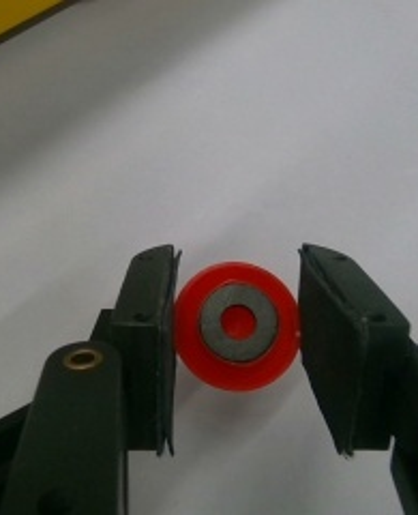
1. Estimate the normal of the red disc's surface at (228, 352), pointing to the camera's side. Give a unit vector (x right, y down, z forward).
(-0.20, -0.17, -0.97)
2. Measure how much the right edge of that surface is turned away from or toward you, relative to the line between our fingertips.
Toward by 14 degrees
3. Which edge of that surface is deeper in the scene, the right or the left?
Left
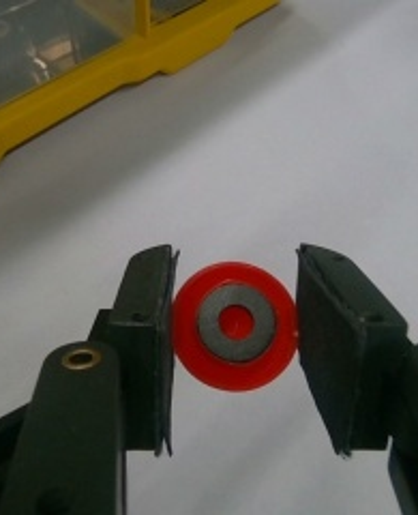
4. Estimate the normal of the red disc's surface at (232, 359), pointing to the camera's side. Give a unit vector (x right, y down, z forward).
(-0.05, 0.07, -1.00)
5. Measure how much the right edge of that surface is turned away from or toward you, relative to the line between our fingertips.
Toward by 5 degrees
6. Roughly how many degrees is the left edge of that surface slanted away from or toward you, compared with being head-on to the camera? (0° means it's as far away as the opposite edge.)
0 degrees
